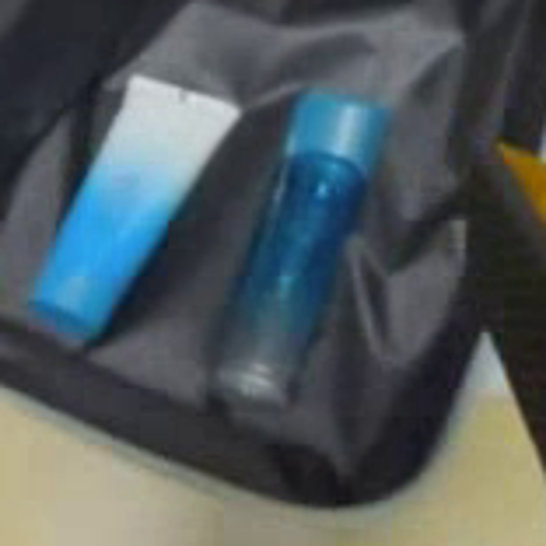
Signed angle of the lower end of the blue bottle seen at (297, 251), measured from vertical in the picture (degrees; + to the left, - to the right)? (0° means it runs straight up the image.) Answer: 19
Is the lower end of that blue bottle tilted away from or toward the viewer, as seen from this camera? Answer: Toward.
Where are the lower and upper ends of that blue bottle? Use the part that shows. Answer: (242, 405) and (349, 95)
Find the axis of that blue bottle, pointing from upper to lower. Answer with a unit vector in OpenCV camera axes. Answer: [-0.27, 0.93, -0.25]
